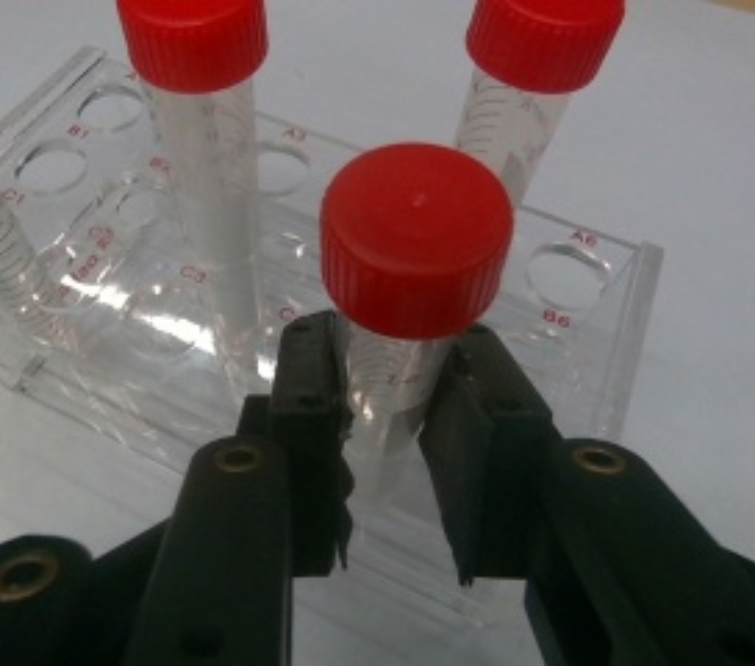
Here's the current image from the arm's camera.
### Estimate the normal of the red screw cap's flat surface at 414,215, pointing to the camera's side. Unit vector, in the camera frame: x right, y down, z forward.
(0.07, -0.53, -0.85)

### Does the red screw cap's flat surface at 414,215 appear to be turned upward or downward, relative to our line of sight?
up

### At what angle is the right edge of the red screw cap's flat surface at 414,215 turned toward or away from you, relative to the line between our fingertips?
1 degree toward

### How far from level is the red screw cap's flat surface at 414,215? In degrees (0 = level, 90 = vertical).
2 degrees

